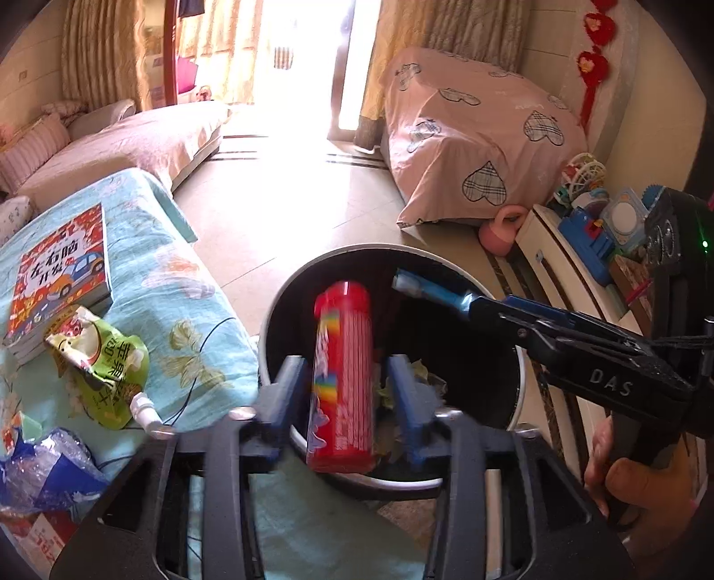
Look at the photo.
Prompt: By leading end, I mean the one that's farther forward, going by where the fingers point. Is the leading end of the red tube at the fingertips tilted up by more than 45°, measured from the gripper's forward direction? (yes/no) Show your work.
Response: Ends: upper (345, 280); lower (346, 473)
Axis, lower to upper (right, down, forward): [-0.04, -0.72, 0.70]
Fingers: [-0.06, -0.25, 0.97]
Result: no

